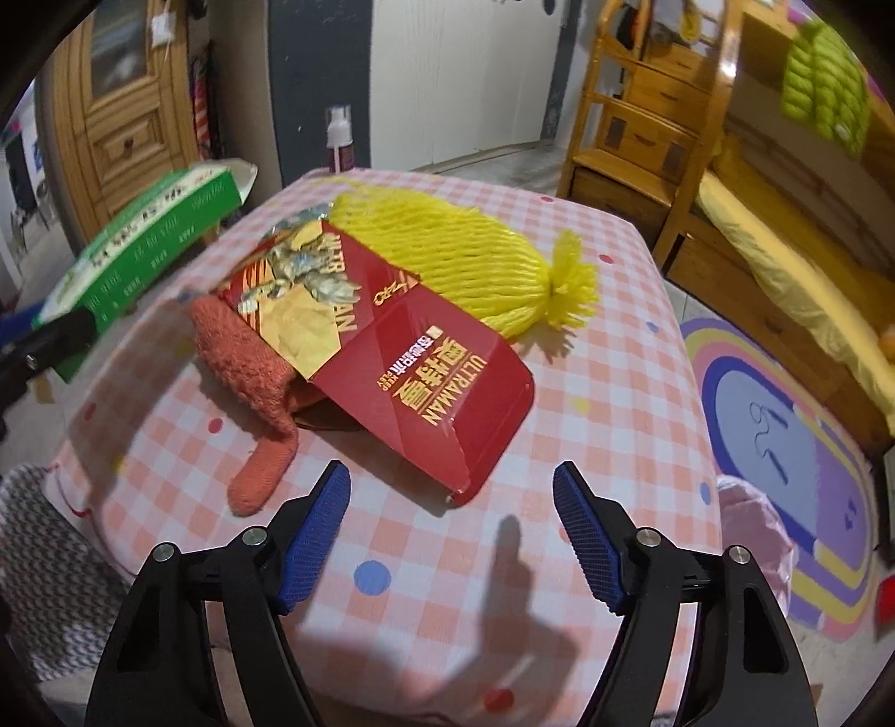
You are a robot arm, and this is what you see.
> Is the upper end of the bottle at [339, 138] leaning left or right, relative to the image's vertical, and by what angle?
4 degrees left
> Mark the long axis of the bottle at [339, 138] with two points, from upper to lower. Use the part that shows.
[337, 105] and [342, 172]
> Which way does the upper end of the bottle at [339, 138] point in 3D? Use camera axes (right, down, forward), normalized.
x=0.01, y=-0.76, z=-0.65
